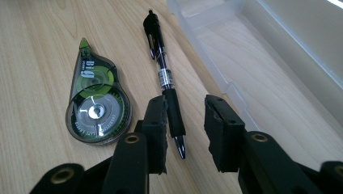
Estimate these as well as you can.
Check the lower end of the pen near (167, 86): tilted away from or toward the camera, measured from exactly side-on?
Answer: toward the camera
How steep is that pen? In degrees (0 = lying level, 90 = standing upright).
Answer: 0°
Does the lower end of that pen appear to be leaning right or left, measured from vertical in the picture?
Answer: right
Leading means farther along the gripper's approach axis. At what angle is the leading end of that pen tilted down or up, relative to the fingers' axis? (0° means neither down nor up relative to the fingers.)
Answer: 49° up
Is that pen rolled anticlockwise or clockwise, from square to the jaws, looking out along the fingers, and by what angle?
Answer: 18° anticlockwise
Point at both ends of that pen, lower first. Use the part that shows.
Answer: (185, 158) and (147, 10)
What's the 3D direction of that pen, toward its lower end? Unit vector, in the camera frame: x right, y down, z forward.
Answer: x=0.23, y=0.90, z=-0.38
